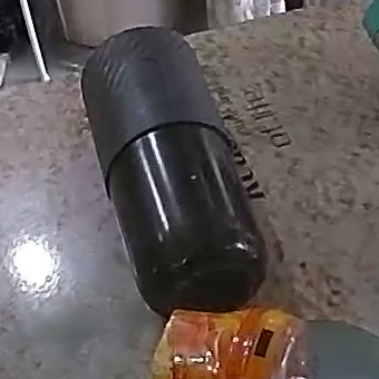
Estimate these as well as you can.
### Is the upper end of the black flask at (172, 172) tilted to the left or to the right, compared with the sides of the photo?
left

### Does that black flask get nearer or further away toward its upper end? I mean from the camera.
further away

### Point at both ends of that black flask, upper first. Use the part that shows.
(126, 29) and (220, 314)

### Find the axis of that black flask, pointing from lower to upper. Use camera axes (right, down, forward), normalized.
(-0.27, -0.78, 0.56)

